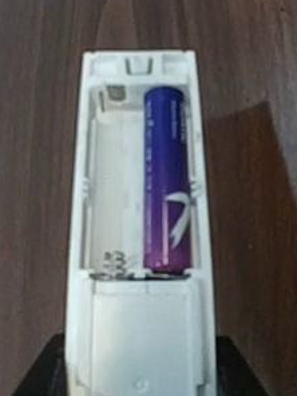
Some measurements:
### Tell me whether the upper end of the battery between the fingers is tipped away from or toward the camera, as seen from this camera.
Away from the camera.

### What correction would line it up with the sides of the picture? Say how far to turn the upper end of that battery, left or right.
Turn it 1° right.

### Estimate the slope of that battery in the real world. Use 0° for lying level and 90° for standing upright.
14°.

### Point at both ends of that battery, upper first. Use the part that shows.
[164, 87] and [168, 273]

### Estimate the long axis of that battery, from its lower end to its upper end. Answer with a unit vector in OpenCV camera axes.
(0.00, -0.94, 0.35)

